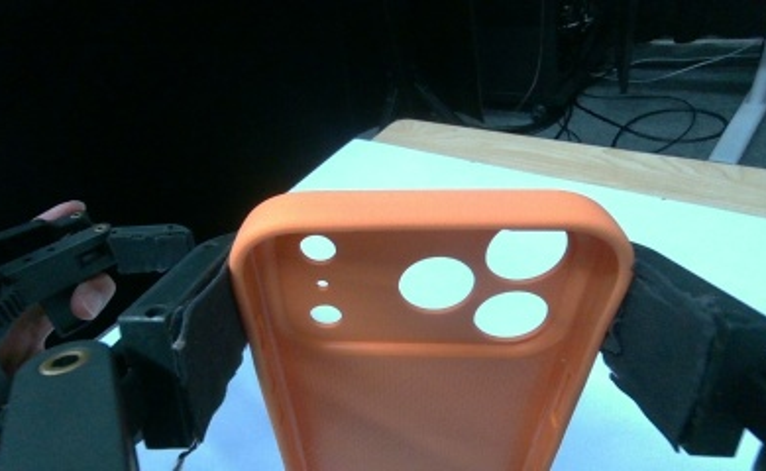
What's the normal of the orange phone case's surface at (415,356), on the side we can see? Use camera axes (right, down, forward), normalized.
(-0.04, 0.45, -0.89)

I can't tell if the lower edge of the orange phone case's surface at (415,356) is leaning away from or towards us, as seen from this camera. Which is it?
Away from us

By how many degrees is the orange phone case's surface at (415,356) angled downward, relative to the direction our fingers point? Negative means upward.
9

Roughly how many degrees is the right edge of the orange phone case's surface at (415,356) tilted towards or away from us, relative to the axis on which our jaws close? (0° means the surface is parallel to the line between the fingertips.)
Towards us by 3 degrees

